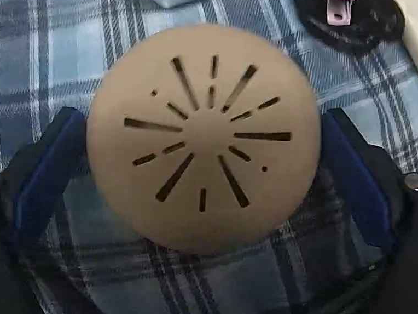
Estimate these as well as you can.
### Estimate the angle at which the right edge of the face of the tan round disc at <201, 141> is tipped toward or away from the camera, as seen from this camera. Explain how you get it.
Normal (right, down, forward): (0.06, -0.08, -1.00)
Result: Away by 2°.

